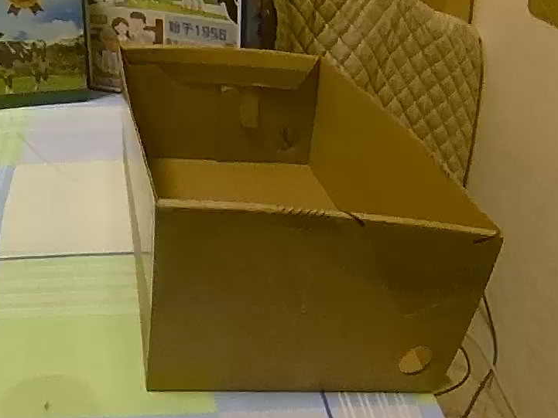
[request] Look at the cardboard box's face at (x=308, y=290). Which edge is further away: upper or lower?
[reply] Lower.
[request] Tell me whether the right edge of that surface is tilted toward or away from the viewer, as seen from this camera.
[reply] Away.
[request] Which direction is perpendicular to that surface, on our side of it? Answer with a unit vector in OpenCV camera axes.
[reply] (0.23, 0.50, -0.84)
